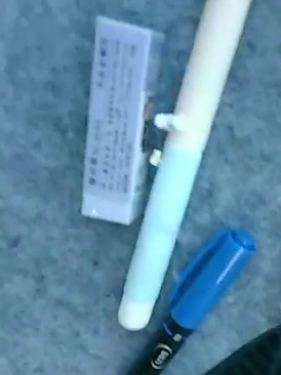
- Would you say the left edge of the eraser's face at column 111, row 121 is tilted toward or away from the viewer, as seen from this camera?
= Away from the viewer
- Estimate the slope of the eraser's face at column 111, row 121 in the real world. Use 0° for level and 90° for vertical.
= 3 deg
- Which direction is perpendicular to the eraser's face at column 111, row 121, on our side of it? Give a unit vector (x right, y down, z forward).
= (-0.32, 0.21, -0.92)
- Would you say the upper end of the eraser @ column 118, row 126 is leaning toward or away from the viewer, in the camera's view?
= Toward the viewer
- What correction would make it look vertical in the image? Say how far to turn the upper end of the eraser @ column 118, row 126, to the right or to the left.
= Turn it to the left by 5 deg
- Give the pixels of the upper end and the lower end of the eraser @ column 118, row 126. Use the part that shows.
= column 126, row 23 and column 110, row 222
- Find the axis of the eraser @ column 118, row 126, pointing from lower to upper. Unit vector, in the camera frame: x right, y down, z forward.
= (0.11, -0.96, -0.25)
